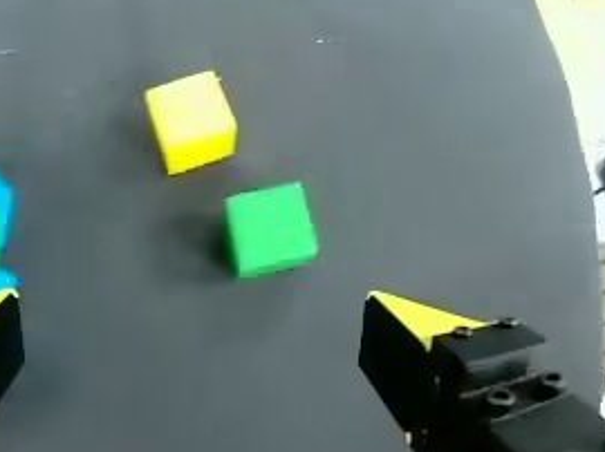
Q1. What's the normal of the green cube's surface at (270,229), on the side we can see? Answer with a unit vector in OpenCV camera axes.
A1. x=0.18, y=-0.23, z=-0.96

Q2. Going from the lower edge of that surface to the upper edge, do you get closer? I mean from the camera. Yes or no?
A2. no

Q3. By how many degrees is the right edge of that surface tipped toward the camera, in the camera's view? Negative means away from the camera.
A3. -7

